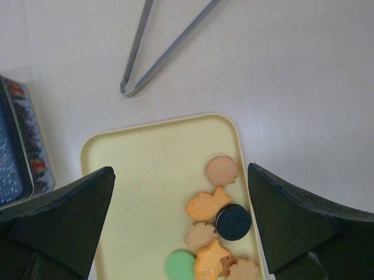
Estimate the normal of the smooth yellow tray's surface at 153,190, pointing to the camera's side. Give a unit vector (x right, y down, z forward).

[-0.03, -0.10, -0.99]

